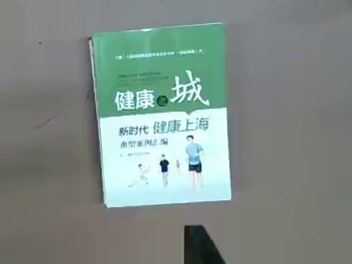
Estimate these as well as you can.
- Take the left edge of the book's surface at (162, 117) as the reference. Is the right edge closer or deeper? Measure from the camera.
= deeper
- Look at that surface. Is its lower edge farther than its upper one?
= yep
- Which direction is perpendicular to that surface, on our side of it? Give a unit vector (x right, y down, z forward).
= (0.20, 0.21, -0.96)
